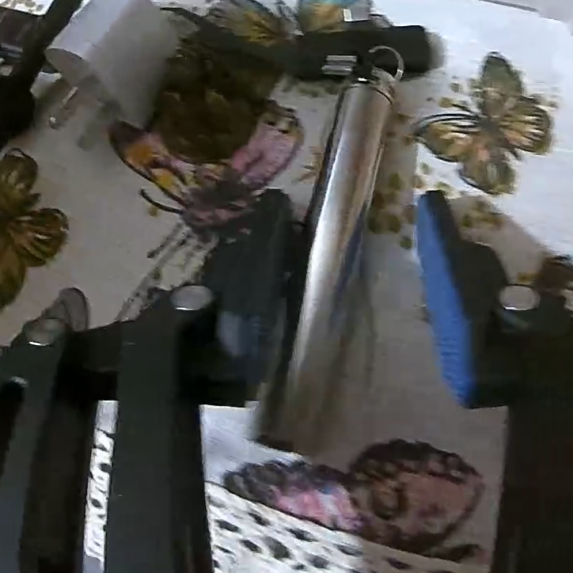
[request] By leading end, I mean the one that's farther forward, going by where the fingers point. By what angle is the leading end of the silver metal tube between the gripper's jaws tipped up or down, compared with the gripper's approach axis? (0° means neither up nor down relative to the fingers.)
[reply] Up by 37°
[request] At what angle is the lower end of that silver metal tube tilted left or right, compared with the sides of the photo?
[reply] Left by 11°
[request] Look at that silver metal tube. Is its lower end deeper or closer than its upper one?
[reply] Closer
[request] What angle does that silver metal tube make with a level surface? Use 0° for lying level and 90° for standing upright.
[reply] 2°
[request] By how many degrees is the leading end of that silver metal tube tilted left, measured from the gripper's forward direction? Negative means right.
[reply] -11
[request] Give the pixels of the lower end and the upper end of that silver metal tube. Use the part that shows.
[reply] <295, 452> and <369, 62>
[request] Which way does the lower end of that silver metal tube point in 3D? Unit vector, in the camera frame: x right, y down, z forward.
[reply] [-0.21, 0.95, -0.23]
